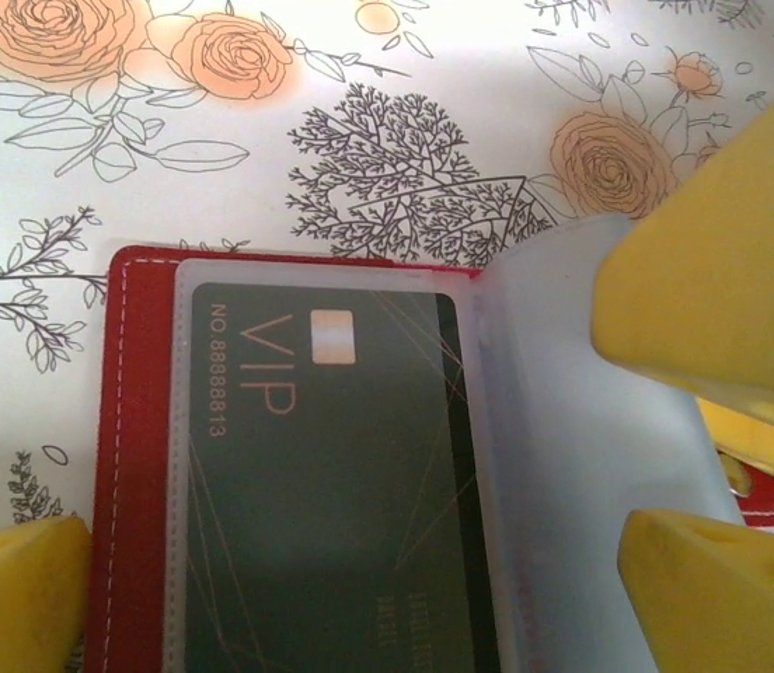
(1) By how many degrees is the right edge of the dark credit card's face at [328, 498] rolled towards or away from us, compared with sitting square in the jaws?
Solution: 13 degrees away
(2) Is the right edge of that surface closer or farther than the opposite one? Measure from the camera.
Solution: farther
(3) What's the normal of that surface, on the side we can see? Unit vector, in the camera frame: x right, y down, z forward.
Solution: (0.28, -0.27, -0.92)
